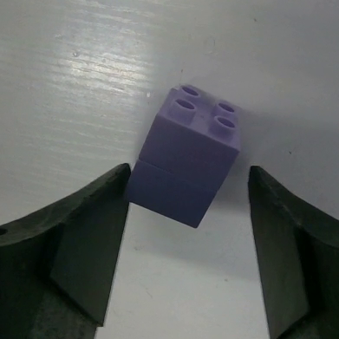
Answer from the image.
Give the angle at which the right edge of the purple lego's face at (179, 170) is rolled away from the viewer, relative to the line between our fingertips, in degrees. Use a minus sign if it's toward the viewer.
-3
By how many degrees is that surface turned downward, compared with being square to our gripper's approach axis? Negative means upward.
-30
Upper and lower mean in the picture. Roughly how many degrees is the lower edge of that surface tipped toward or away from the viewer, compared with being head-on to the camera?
26° away
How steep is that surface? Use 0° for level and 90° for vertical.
4°
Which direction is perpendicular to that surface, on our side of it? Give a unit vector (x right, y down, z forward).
[-0.14, 0.44, -0.89]
